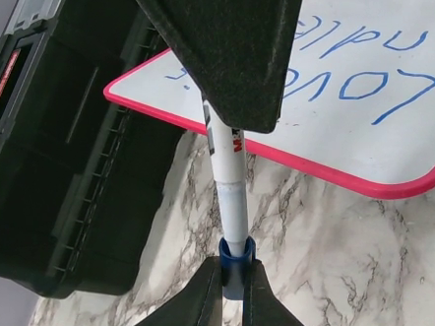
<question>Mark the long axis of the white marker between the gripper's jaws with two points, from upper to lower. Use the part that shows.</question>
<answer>217,97 and 240,256</answer>
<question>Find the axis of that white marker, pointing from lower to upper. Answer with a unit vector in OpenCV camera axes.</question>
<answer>(-0.14, -0.85, -0.50)</answer>
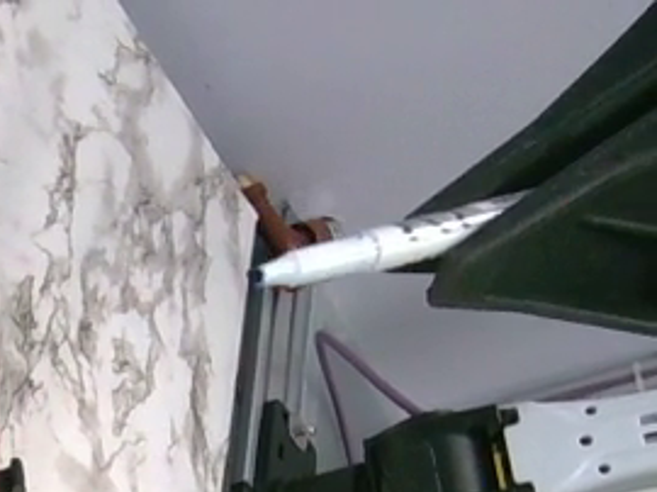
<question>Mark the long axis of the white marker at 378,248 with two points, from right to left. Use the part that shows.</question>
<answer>521,209 and 252,281</answer>
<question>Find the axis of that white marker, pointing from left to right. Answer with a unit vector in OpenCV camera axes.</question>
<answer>(0.79, -0.16, 0.60)</answer>
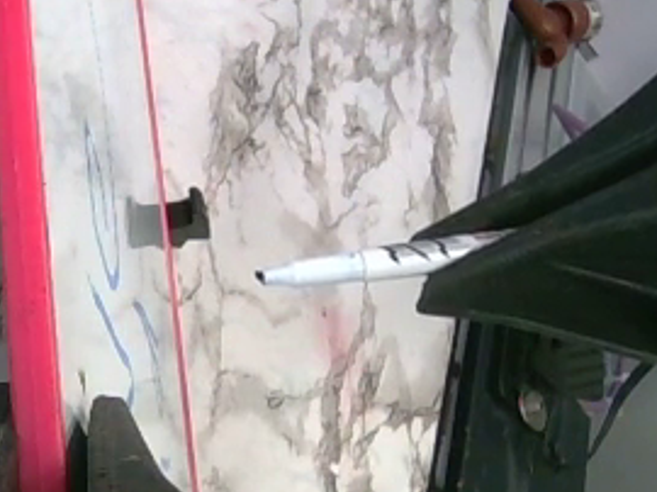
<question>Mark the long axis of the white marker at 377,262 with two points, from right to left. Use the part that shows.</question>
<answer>506,241 and 257,282</answer>
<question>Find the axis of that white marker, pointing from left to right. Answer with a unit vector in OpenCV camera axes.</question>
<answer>(0.96, -0.16, 0.24)</answer>
